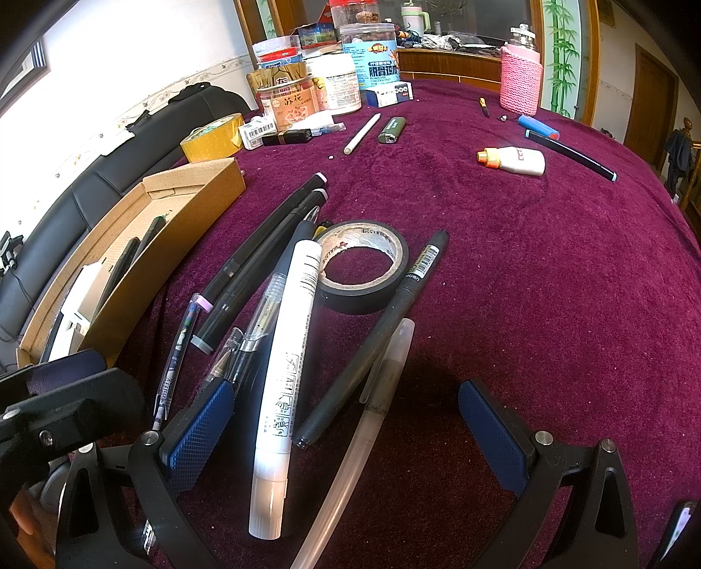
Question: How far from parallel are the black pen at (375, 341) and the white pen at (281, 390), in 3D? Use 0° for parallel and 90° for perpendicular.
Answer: 28°.

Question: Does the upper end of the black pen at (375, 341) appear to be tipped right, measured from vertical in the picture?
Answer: Yep.

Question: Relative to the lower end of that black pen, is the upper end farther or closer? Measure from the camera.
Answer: Farther.

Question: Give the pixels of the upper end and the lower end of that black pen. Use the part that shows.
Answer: (445, 231) and (299, 446)

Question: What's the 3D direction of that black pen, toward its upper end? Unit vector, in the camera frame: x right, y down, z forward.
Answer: (0.56, -0.71, 0.43)

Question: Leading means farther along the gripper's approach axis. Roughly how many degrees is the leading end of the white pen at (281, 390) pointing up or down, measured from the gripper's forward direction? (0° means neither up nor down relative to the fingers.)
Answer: Up by 50°.

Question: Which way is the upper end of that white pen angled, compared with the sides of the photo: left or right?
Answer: Right.

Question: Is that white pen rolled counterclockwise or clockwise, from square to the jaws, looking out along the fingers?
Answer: Clockwise.

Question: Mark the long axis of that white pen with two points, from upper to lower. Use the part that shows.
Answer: (310, 240) and (263, 539)

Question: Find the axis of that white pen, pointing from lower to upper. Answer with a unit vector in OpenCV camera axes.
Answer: (0.10, -0.87, 0.48)

